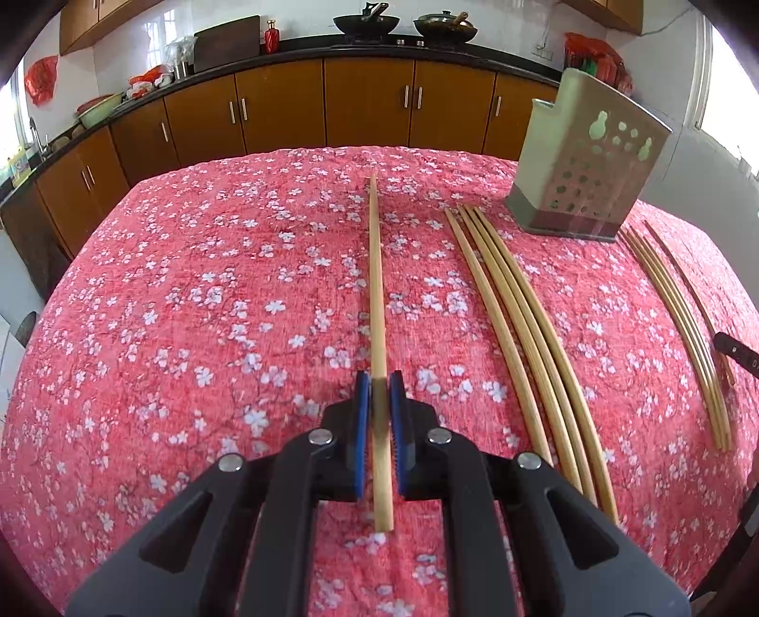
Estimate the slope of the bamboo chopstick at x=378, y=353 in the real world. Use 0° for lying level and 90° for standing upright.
0 degrees.
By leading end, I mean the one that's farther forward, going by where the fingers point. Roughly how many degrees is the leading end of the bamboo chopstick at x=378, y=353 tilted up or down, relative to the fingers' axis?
Up by 36 degrees.
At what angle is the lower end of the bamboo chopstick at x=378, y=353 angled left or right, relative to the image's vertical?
Right by 2 degrees.
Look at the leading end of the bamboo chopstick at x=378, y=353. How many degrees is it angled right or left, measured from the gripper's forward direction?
Left by 2 degrees.
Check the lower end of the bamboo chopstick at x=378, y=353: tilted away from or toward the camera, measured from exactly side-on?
Toward the camera.
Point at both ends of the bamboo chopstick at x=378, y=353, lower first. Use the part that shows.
x=384, y=531 and x=372, y=173
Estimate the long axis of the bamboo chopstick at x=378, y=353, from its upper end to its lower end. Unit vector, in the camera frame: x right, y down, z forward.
x=0.03, y=0.78, z=-0.63
